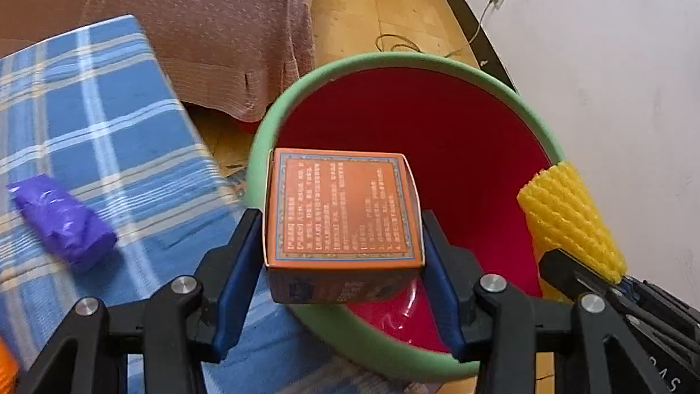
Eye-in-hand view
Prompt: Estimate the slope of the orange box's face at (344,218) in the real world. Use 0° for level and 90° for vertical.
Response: 4°

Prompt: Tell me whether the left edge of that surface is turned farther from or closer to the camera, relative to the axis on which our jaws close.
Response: Closer

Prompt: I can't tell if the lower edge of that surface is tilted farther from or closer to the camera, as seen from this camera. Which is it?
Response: Closer

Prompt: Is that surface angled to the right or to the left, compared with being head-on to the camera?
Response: Right

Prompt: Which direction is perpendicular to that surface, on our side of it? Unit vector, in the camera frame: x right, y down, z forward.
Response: [0.18, -0.51, -0.84]

